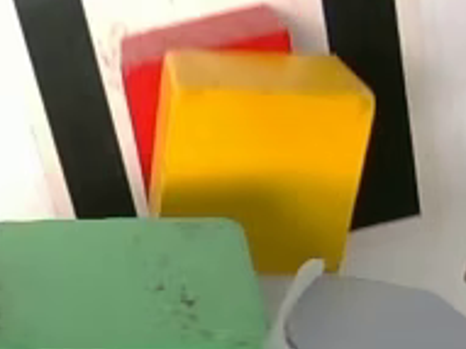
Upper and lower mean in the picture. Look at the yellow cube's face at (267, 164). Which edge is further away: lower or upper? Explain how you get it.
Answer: Normal (right, down, forward): (0.13, 0.37, -0.92)
Result: lower
